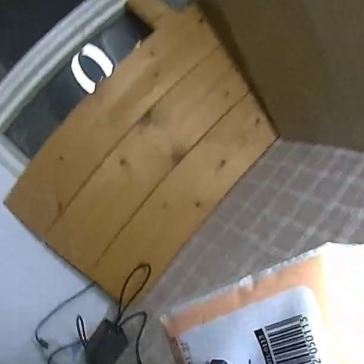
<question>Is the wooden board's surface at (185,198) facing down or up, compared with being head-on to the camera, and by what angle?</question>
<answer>3° down.</answer>
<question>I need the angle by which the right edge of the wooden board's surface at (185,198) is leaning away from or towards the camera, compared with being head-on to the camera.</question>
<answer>10° away from the camera.</answer>
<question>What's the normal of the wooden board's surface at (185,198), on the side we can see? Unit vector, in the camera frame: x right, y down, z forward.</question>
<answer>x=0.16, y=0.01, z=-0.99</answer>
